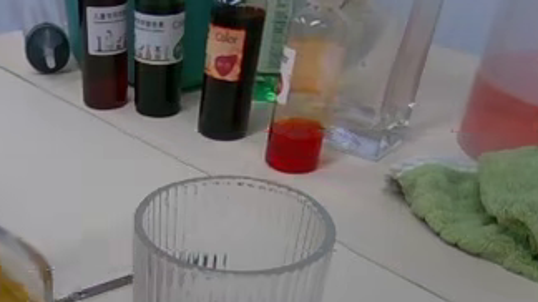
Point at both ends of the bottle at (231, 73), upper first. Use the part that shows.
(241, 0) and (222, 139)

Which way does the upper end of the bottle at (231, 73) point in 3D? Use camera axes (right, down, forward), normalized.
(0.15, -0.93, -0.33)

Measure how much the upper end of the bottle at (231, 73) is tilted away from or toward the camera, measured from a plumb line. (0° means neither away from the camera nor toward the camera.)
away by 3°

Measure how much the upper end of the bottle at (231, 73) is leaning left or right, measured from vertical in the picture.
right by 8°

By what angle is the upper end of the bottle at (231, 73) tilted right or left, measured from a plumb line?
right by 2°

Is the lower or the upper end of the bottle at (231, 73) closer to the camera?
upper

